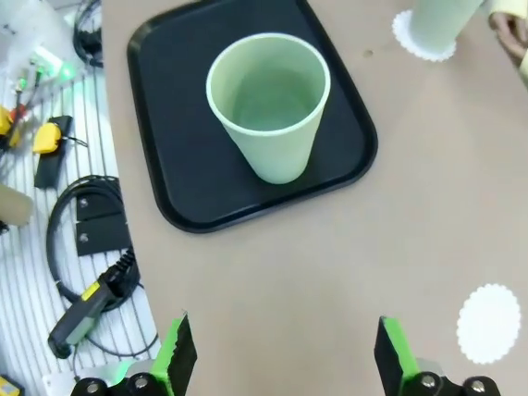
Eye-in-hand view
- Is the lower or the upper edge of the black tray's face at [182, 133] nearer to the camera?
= Lower
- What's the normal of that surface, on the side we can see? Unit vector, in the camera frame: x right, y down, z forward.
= [-0.10, -0.22, -0.97]
